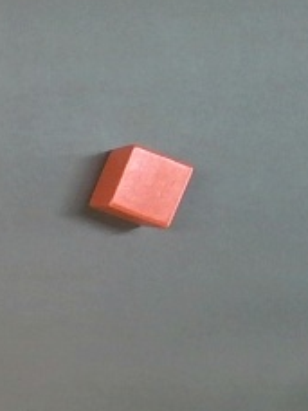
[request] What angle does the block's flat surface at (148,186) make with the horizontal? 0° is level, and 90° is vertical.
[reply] 0 degrees
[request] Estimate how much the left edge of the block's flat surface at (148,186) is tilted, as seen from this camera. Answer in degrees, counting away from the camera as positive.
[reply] -23
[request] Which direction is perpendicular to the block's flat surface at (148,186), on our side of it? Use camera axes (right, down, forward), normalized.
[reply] x=0.40, y=0.02, z=-0.92
